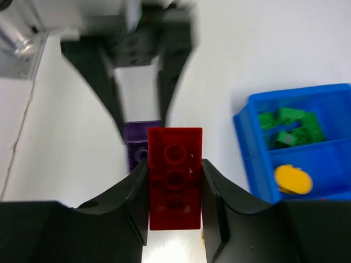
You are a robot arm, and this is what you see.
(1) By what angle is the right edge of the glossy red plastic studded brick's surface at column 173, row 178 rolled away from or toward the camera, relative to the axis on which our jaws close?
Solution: 2° away from the camera
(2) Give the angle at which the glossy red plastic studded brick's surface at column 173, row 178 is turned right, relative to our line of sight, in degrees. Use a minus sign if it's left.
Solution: 1
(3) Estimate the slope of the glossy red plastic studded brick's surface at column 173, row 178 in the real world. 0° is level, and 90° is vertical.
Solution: 21°
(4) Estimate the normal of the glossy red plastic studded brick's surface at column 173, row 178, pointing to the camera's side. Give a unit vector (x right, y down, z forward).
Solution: [0.03, 0.07, -1.00]
